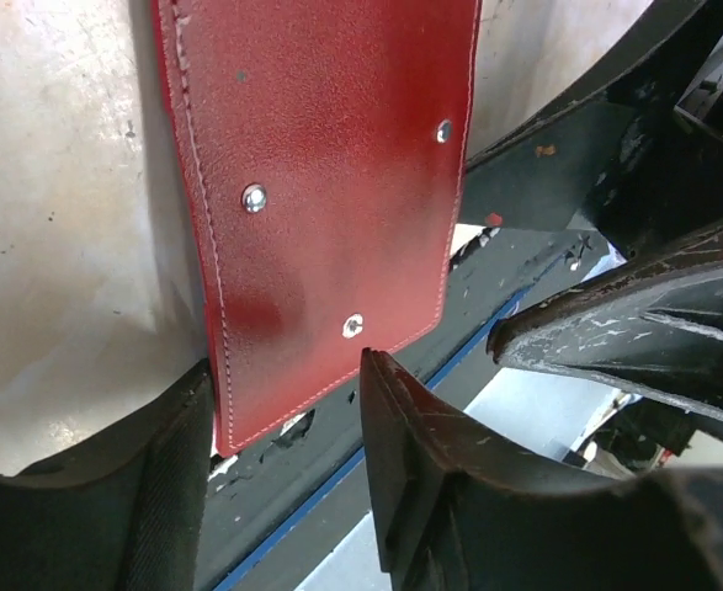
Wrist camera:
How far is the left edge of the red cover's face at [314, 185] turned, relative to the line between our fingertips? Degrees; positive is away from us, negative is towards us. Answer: -40
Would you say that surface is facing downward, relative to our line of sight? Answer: Yes.
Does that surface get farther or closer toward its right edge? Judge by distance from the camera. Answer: Farther.
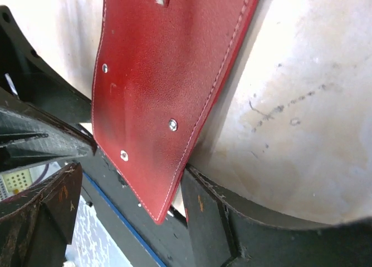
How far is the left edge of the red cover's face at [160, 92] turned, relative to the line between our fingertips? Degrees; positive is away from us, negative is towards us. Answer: 52
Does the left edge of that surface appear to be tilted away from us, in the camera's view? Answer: Yes.
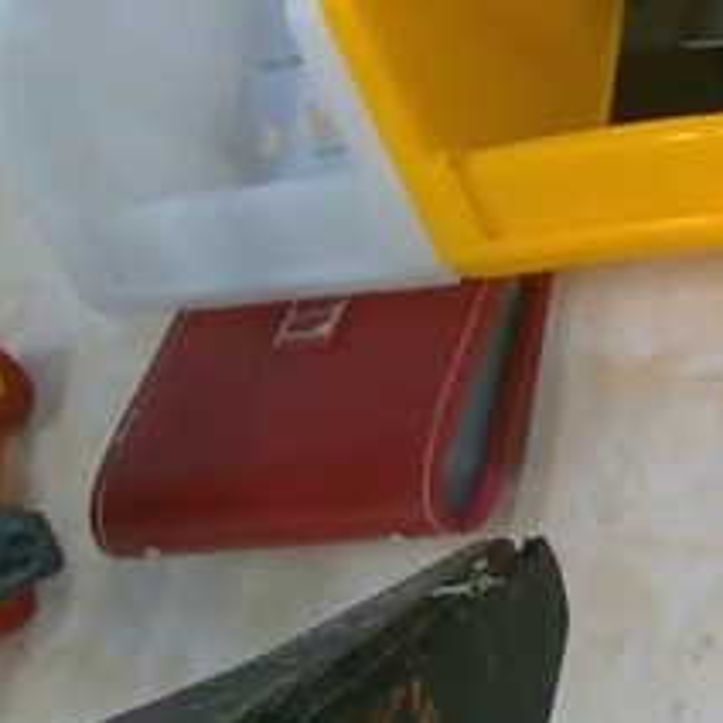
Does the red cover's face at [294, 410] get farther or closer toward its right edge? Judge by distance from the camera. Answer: Closer.
